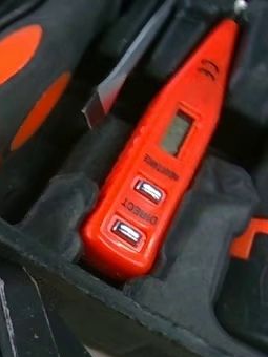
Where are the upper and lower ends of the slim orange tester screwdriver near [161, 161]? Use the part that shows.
[235, 19] and [102, 273]
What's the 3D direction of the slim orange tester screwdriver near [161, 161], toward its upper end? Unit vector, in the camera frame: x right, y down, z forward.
[0.32, -0.69, 0.65]
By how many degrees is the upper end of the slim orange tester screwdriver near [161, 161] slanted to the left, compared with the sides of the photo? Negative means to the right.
-28
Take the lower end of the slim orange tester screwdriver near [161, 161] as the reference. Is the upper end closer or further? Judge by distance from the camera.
Further.
